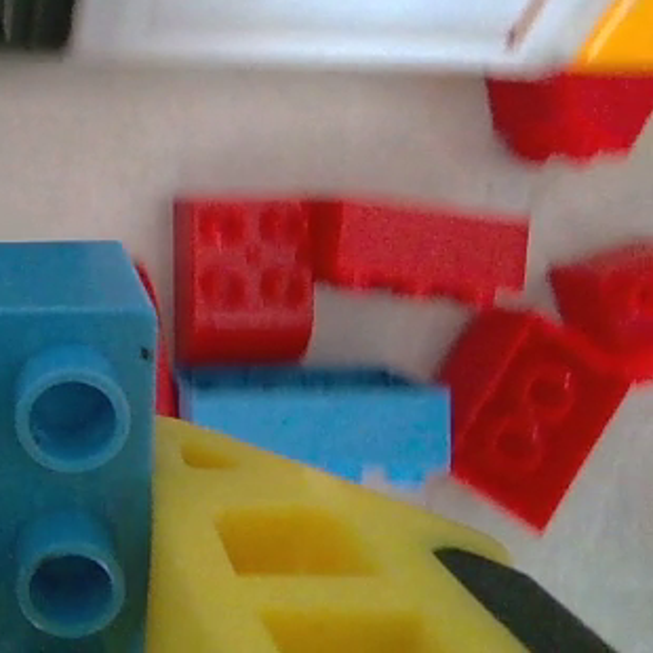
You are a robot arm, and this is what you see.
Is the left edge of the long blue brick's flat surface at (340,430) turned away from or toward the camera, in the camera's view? toward
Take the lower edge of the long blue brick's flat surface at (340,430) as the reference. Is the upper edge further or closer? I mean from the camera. closer
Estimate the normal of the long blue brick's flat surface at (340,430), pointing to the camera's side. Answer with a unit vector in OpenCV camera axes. (0.40, 0.13, -0.90)
